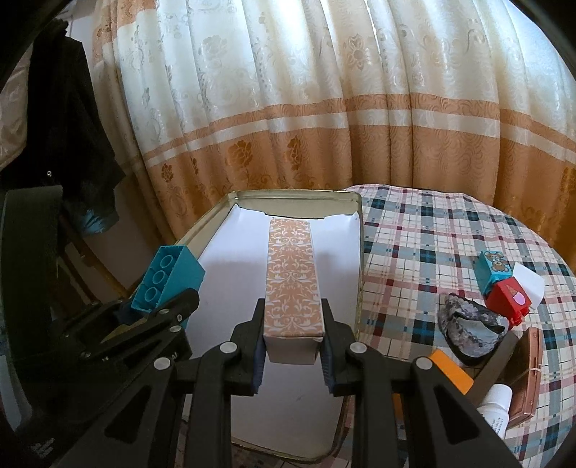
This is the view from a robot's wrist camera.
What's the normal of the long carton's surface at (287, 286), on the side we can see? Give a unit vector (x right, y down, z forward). x=-0.03, y=-0.75, z=-0.66
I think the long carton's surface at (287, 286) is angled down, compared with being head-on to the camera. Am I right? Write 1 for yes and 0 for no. 0
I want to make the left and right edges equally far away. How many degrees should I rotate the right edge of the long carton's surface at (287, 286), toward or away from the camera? turn it 2 degrees away from the camera
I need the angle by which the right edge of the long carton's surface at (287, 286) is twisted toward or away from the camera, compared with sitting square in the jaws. 1 degree toward
